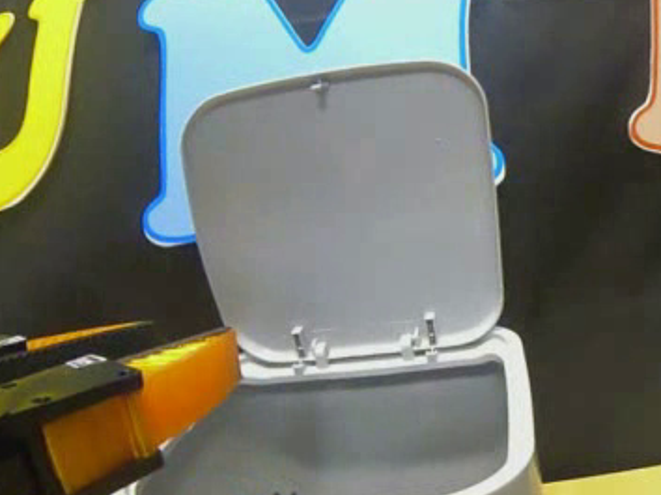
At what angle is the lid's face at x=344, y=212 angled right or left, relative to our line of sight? left by 15°
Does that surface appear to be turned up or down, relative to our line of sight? down
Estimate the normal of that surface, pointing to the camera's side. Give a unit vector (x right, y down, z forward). [-0.27, 0.29, -0.92]
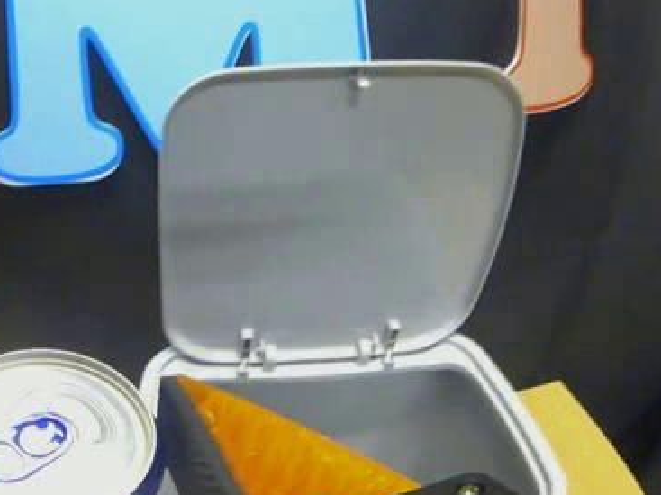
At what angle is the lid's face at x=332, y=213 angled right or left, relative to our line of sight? right by 13°
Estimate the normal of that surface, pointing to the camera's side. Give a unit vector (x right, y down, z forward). [0.19, 0.53, -0.83]
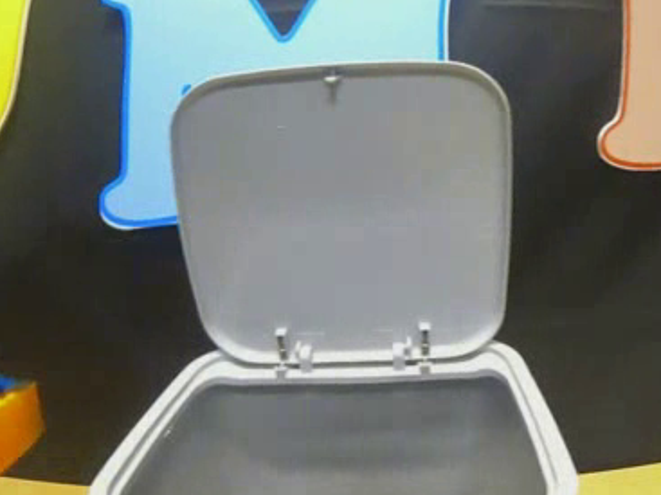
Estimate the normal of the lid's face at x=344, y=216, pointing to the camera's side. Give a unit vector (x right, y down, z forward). [-0.15, 0.31, -0.94]
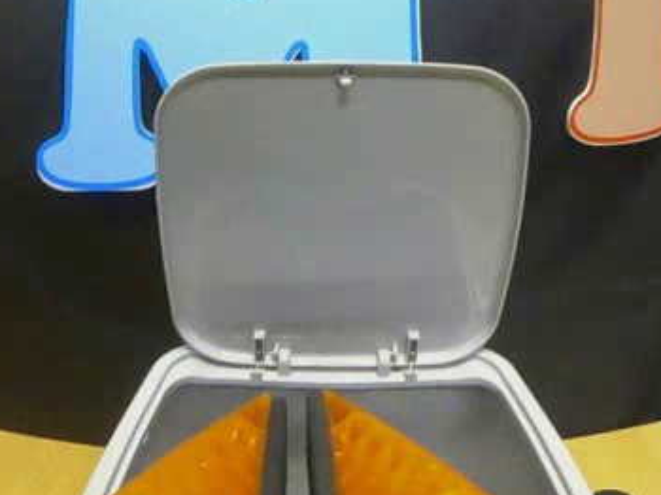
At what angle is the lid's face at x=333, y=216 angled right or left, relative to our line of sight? left by 1°
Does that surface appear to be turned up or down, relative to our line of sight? down
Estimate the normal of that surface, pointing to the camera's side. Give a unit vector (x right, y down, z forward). [-0.01, 0.45, -0.89]
